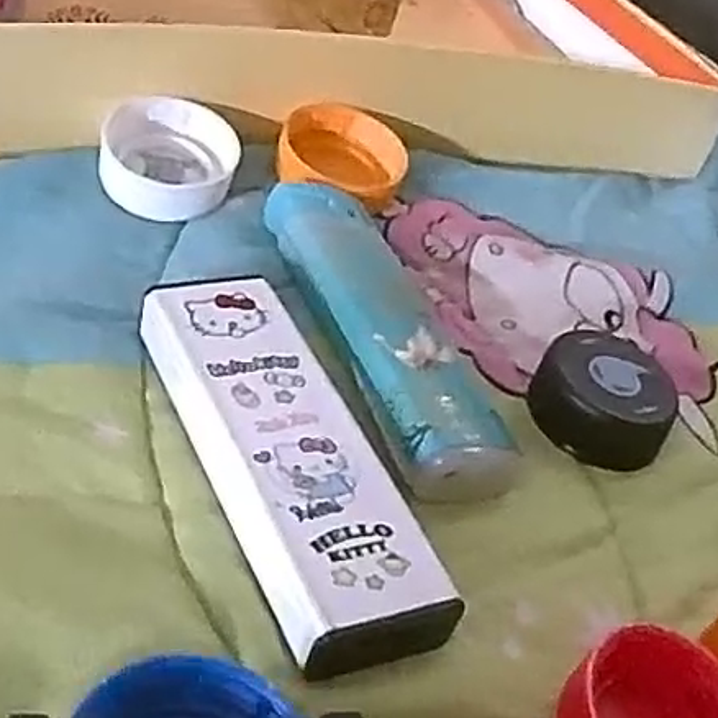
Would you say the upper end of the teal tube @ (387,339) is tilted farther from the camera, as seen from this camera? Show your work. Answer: Ends: upper (289,177); lower (480,504)
Axis, lower to upper (right, down, forward): (-0.37, -0.67, 0.64)
Result: Yes.
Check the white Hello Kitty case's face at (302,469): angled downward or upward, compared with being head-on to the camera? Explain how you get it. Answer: Normal (right, down, forward): (0.25, -0.74, -0.62)
Result: Upward.
